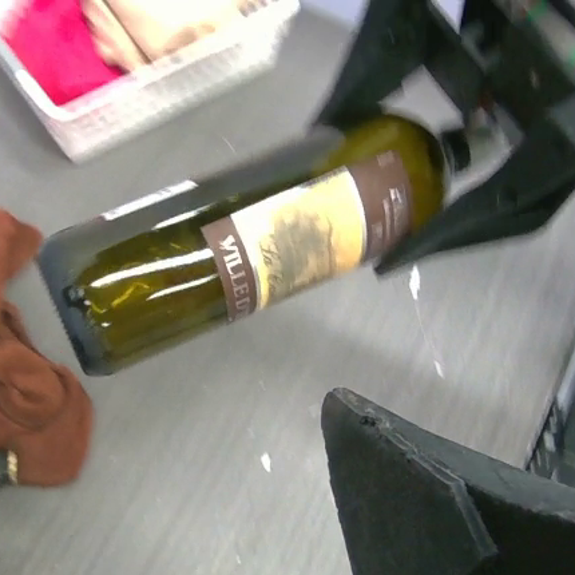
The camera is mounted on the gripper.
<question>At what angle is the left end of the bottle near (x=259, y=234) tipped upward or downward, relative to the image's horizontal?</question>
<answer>down by 25°</answer>
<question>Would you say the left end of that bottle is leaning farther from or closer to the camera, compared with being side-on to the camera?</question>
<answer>closer</answer>
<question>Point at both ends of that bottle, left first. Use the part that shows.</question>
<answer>(x=63, y=325) and (x=490, y=128)</answer>
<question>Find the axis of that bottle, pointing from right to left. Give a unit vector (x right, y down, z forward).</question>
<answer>[-0.84, 0.41, -0.35]</answer>
